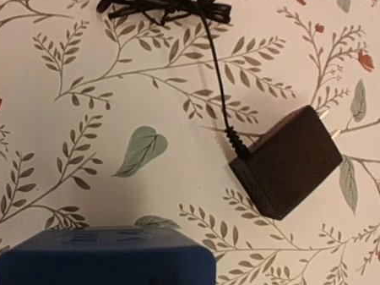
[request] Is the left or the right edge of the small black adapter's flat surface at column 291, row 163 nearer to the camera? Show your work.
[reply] Normal (right, down, forward): (0.16, -0.12, -0.98)
Result: The left edge
